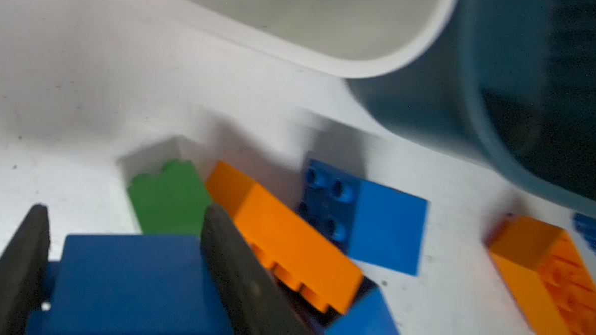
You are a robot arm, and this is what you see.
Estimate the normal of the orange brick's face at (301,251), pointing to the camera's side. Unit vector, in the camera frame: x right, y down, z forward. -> x=0.61, y=0.23, z=-0.76
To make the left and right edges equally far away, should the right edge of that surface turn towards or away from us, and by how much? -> turn it towards us by 39 degrees
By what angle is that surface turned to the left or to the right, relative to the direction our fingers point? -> to the right by 13 degrees
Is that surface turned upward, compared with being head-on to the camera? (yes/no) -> no
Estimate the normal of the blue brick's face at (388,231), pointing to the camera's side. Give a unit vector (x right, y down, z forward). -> x=0.61, y=0.23, z=-0.76
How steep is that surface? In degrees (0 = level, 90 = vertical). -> 1 degree
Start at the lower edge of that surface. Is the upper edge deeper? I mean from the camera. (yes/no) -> no
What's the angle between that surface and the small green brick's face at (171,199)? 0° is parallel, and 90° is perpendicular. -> 51 degrees
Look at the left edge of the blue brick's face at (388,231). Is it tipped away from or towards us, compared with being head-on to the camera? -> towards us
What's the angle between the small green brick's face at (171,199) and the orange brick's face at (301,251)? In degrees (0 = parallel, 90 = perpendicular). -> 51 degrees
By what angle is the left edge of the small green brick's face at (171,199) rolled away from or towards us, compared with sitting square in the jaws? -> away from us by 8 degrees
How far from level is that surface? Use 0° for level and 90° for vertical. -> 51 degrees
